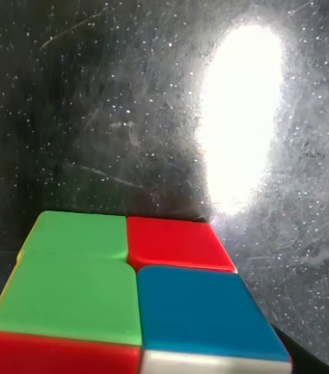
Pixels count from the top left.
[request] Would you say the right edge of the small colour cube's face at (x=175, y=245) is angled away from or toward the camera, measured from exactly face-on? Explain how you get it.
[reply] Normal (right, down, forward): (0.15, -0.93, -0.34)
Result: away
